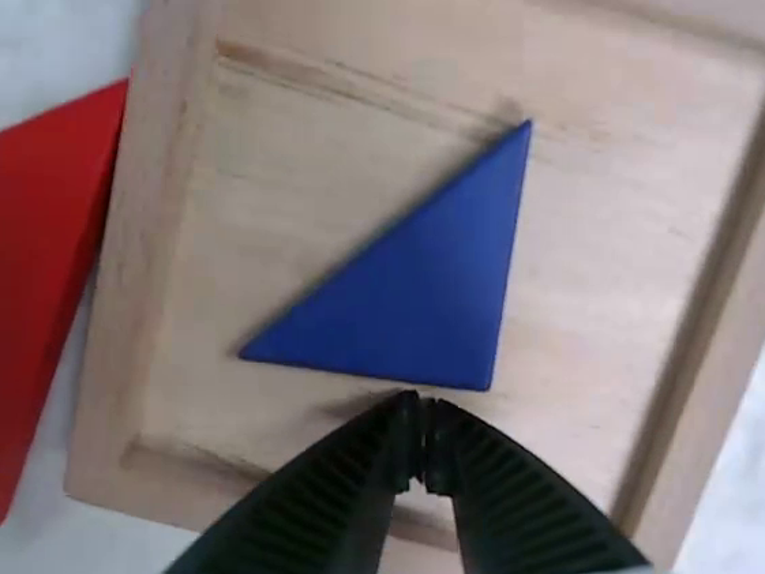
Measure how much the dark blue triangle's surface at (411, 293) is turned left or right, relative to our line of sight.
Left by 4 degrees
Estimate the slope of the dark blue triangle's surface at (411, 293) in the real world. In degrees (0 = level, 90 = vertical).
1 degree
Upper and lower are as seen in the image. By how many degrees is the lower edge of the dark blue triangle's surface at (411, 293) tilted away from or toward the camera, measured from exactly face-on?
Away by 11 degrees
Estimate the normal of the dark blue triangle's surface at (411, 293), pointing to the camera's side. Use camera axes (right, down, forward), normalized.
(-0.11, 0.18, -0.98)
